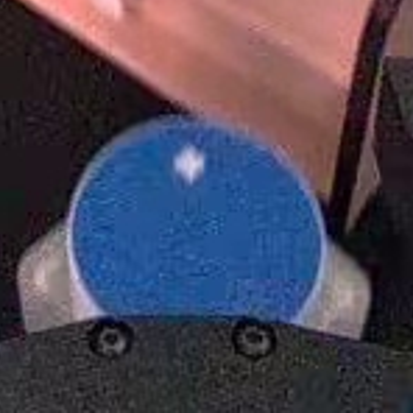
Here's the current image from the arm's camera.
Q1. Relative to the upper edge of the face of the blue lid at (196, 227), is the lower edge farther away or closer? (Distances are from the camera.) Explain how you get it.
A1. Normal (right, down, forward): (0.04, -0.47, -0.88)
Result: closer

